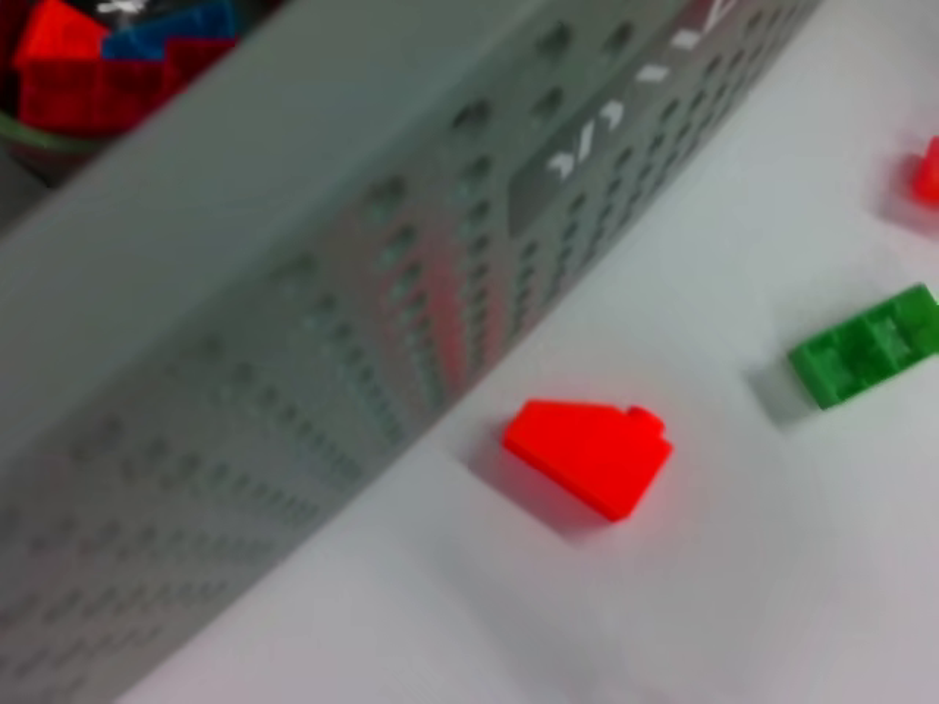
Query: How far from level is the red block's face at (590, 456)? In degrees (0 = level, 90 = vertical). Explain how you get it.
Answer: Normal (right, down, forward): [0.01, -0.20, -0.98]
Up: [0.00, -0.23, -0.97]
Result: 2 deg
